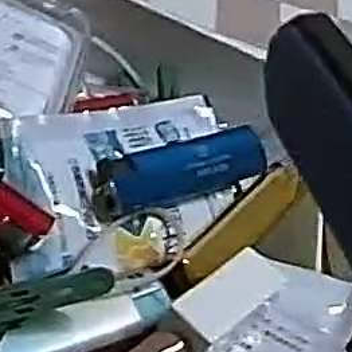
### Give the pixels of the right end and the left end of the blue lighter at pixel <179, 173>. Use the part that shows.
<263, 145> and <93, 197>

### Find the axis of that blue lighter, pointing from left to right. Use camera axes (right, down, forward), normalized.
[0.73, -0.21, 0.65]

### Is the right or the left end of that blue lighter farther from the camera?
Right

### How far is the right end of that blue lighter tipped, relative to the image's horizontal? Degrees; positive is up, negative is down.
17

